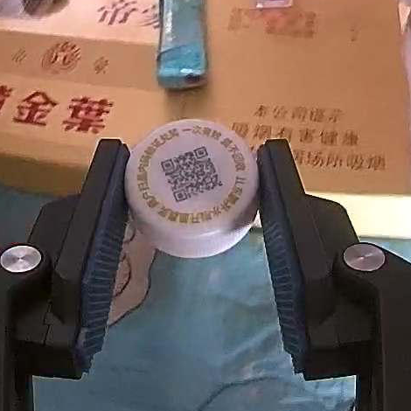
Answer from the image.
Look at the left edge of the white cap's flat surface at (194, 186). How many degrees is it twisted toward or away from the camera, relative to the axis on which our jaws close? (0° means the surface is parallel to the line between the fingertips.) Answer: Away by 4°.
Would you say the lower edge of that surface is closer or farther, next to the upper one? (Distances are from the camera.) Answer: Closer.
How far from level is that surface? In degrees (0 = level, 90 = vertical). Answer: 10°.
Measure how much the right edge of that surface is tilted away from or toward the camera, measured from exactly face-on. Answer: Toward by 4°.
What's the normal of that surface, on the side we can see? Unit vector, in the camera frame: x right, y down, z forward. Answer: x=-0.05, y=-0.32, z=-0.95
